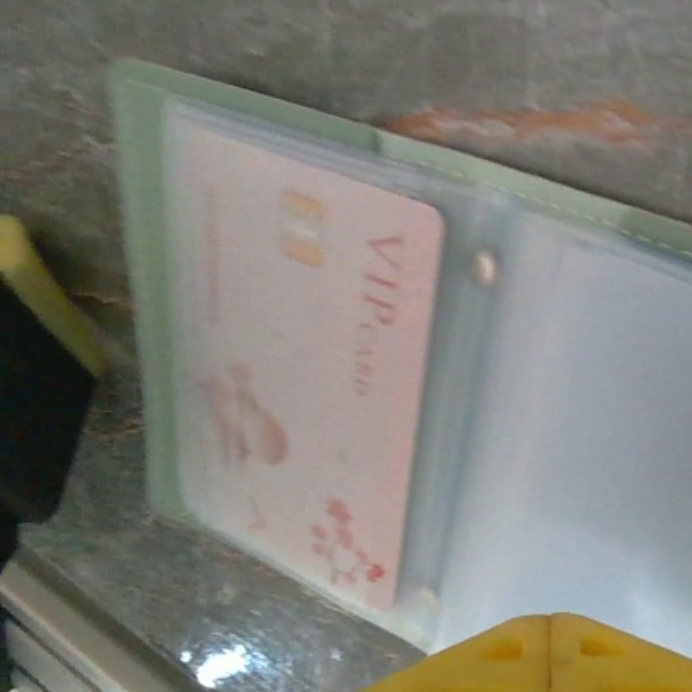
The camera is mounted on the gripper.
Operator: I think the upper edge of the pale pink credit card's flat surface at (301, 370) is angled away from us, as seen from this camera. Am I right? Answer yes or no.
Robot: no
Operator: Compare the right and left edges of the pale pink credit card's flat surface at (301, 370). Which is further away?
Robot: left
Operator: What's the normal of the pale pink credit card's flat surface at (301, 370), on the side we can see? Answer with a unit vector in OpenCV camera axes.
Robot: [-0.68, 0.27, -0.68]
